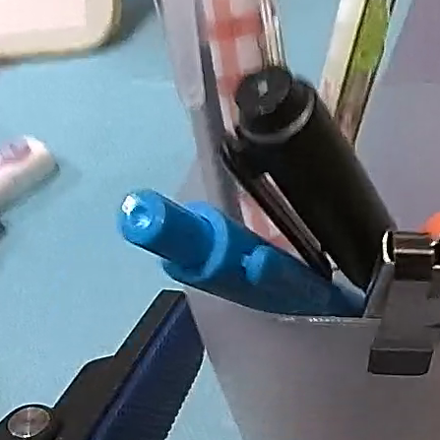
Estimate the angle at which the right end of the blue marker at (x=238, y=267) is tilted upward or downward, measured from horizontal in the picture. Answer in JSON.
{"direction": "down", "degrees": 24}

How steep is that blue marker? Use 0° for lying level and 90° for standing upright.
51 degrees

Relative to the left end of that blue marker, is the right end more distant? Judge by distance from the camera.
yes

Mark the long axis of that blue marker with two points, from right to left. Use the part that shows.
(x=361, y=317) and (x=118, y=210)

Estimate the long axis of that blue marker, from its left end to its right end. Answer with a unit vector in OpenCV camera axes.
x=0.71, y=0.35, z=0.61

